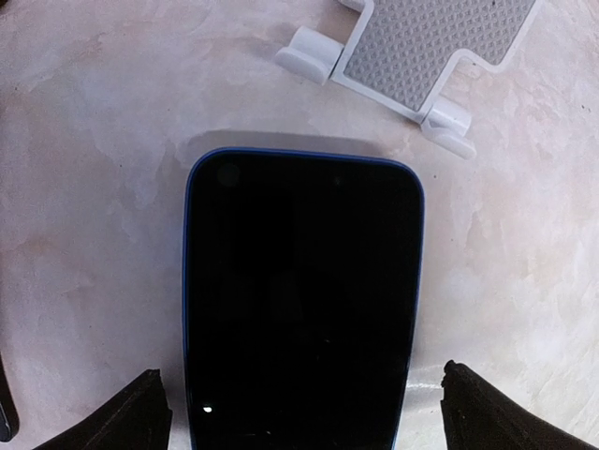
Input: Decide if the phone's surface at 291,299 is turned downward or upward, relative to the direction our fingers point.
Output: Up.
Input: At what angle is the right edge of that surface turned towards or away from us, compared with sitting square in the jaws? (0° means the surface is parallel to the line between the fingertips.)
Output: 7° away.
